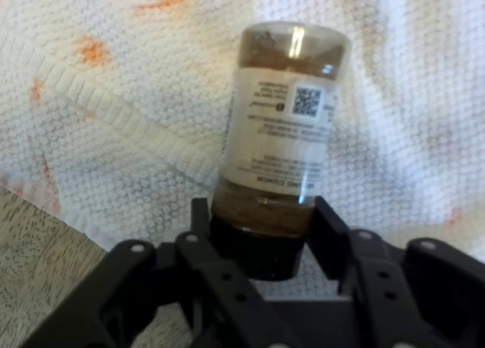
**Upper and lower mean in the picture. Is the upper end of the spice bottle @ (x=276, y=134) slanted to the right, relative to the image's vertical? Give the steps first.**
Ends: upper (x=296, y=23); lower (x=258, y=236)
Result: yes

